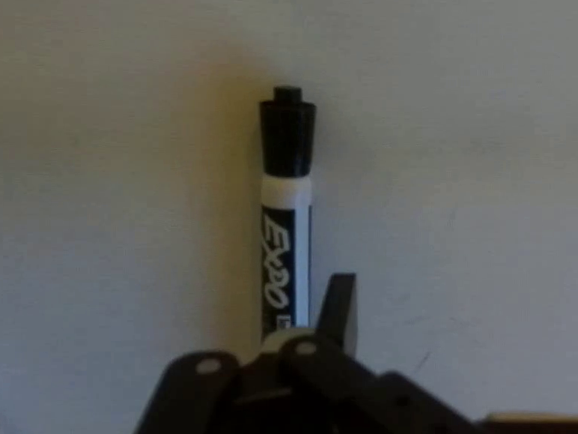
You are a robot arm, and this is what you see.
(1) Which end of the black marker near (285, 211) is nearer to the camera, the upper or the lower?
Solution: Upper.
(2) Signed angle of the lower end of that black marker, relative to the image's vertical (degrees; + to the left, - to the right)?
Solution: 0
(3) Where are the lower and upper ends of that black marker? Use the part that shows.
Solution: (286, 336) and (285, 86)
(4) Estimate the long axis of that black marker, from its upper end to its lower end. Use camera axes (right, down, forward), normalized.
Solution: (0.00, 0.95, 0.32)
